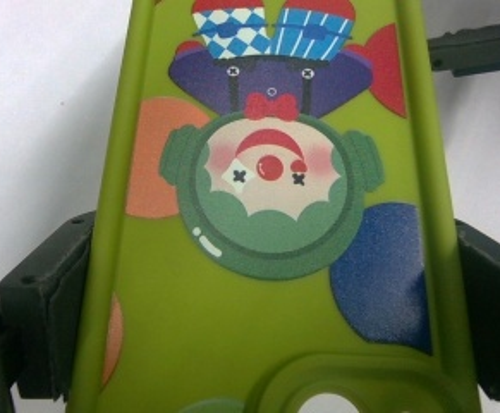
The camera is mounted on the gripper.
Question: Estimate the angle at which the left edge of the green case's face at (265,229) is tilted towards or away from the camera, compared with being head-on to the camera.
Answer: Towards by 5°

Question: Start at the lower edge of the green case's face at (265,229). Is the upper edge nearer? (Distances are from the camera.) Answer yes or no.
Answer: No

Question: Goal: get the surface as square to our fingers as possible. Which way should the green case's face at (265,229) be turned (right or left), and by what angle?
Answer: Turn it right by 1°

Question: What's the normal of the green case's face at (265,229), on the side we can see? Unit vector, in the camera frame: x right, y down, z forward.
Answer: x=0.05, y=-0.30, z=-0.95

